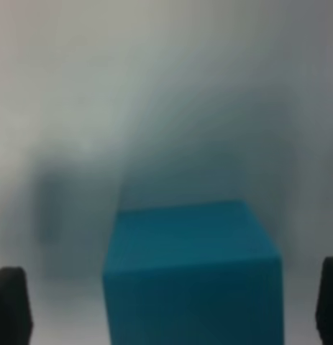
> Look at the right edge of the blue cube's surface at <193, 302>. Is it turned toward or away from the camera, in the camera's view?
away
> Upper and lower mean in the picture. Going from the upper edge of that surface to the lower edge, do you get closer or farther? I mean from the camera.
farther
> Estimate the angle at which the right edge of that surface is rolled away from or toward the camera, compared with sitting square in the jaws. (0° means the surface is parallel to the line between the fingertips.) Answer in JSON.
{"direction": "away", "degrees": 1}
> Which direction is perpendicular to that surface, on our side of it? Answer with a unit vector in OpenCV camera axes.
(0.08, 0.19, -0.98)
